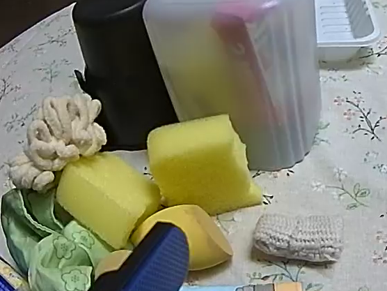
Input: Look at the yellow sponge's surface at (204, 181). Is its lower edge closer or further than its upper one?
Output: Further.
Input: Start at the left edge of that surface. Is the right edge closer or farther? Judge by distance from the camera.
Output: Farther.
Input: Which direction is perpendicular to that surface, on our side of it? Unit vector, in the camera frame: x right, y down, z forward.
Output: (0.10, 0.68, -0.73)
